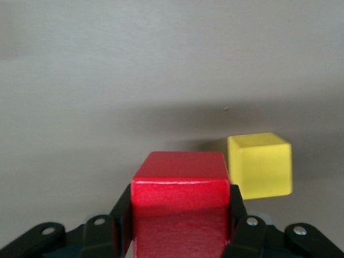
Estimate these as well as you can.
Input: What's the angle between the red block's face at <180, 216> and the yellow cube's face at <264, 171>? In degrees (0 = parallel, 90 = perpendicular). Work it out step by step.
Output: Normal (right, down, forward): (-0.09, 0.18, -0.98)
Other normal: (0.00, 0.16, -0.99)
Result: 5°
